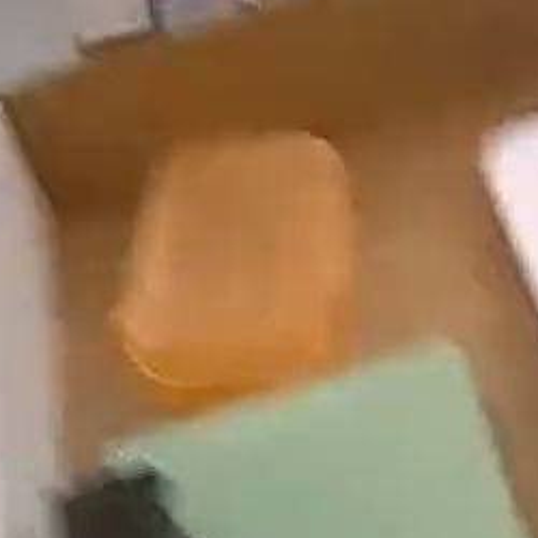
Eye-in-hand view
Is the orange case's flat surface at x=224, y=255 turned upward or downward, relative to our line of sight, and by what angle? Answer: 43 degrees up
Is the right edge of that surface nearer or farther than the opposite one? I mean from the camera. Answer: nearer
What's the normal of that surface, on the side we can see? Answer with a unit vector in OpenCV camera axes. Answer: (-0.14, -0.67, -0.73)
